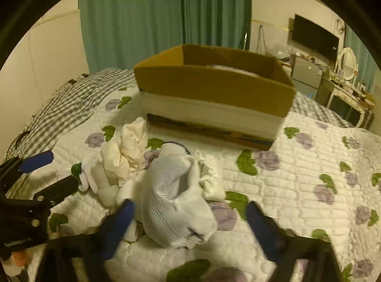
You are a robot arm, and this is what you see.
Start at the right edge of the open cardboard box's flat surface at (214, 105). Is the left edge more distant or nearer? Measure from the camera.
more distant
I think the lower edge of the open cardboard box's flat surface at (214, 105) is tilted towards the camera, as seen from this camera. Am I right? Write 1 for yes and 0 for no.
0
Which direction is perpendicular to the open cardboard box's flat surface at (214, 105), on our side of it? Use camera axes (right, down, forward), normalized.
(-0.31, 0.69, -0.66)
